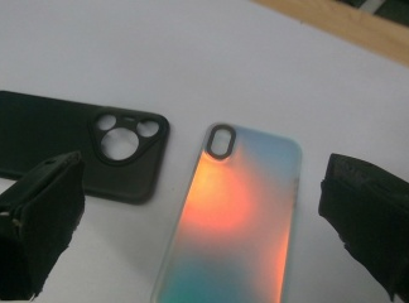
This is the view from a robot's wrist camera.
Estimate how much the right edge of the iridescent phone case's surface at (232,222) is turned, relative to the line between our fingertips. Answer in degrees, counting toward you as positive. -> 2
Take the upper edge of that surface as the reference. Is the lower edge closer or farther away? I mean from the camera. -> closer
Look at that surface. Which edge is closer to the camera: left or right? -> left
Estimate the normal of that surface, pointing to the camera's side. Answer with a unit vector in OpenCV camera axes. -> (0.08, -0.49, -0.87)
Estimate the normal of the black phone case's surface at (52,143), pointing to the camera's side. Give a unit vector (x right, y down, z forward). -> (0.07, -0.48, -0.87)
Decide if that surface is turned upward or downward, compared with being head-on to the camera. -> up
